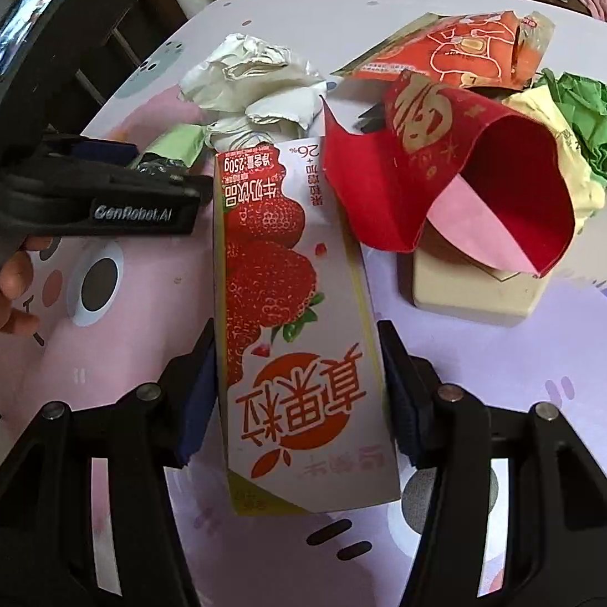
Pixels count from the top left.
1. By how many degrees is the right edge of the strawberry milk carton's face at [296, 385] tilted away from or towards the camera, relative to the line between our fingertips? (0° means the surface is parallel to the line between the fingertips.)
5 degrees towards
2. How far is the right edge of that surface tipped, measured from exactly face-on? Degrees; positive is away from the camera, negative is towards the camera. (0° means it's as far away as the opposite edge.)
-5
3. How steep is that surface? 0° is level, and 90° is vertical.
13 degrees
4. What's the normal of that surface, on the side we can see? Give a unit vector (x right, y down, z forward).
(-0.07, -0.34, -0.94)
